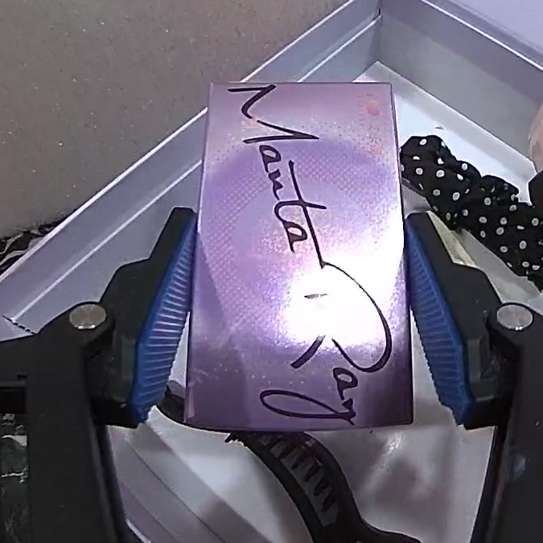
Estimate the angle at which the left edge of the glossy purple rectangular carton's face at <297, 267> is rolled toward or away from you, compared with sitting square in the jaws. 1 degree toward me
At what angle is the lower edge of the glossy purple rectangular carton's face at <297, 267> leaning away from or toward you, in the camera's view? 11 degrees toward me
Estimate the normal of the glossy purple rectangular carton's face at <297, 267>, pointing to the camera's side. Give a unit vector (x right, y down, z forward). x=-0.02, y=-0.19, z=-0.98
